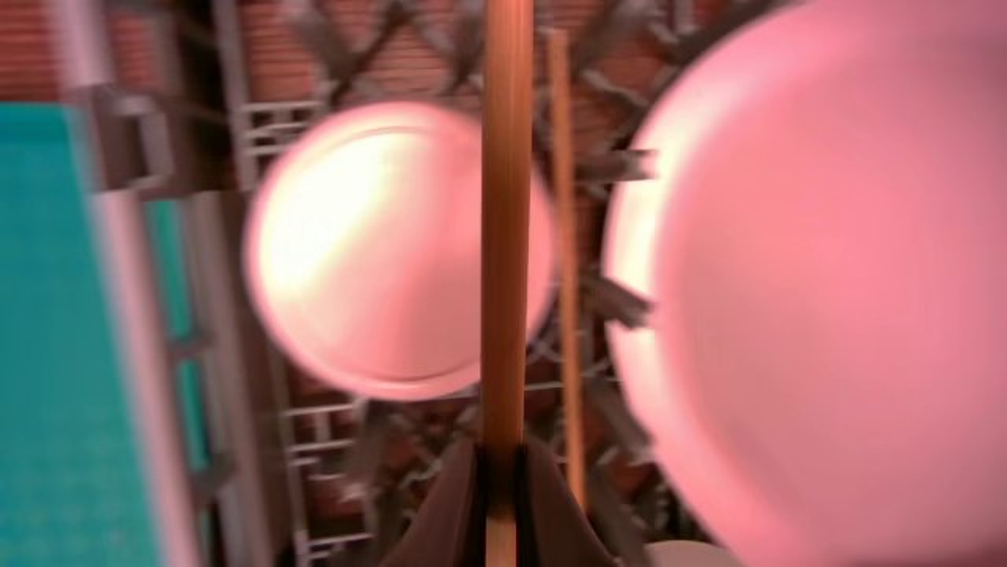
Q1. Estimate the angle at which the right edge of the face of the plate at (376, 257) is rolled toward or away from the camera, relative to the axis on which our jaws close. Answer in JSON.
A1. {"direction": "away", "degrees": 7}

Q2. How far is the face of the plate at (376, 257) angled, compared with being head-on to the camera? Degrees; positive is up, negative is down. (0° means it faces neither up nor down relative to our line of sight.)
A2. -8

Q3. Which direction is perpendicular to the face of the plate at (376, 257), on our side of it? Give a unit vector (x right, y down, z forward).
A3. x=0.12, y=0.18, z=-0.98

